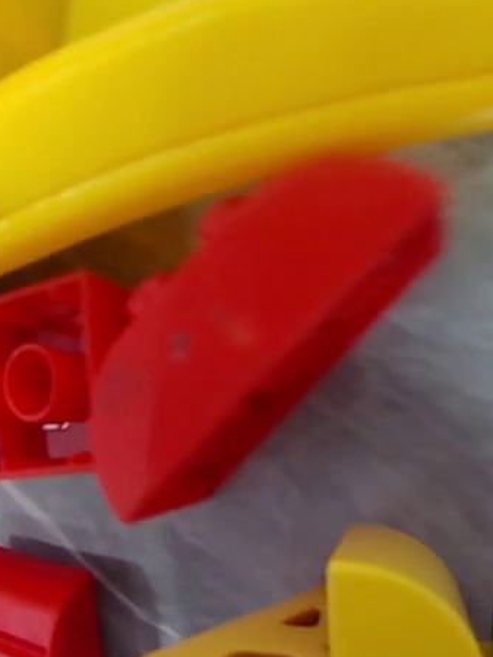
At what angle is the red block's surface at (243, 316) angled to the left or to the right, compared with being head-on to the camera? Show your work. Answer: Normal (right, down, forward): (-0.31, -0.12, -0.94)
Result: to the left by 18°
